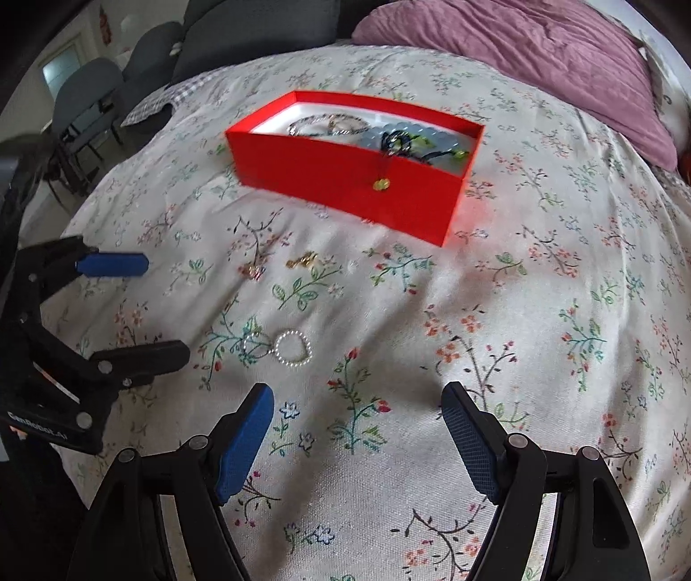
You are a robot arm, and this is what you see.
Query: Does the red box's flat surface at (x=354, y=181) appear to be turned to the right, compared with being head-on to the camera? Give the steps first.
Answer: Normal (right, down, forward): (-0.48, 0.75, -0.46)
Result: Nope.
